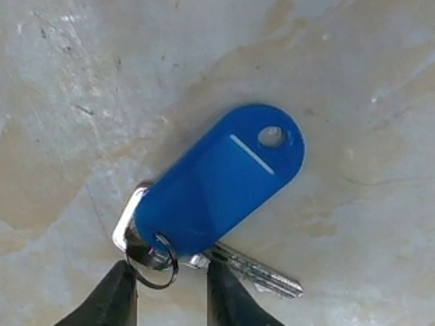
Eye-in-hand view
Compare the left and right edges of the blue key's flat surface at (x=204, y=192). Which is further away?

Left

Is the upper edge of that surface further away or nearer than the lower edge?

Nearer

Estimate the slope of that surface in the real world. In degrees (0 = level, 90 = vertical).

3°

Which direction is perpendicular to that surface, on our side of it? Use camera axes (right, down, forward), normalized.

(-0.10, 0.42, -0.90)

